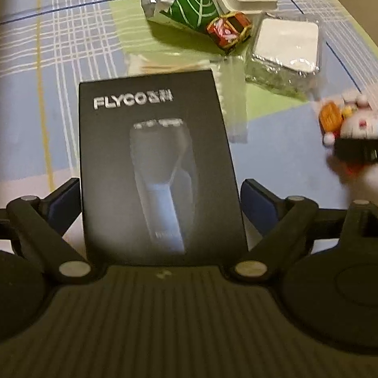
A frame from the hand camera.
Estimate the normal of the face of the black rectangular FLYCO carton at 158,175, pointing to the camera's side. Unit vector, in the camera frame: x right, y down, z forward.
(0.04, -0.16, -0.99)

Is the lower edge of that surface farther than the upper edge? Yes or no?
No

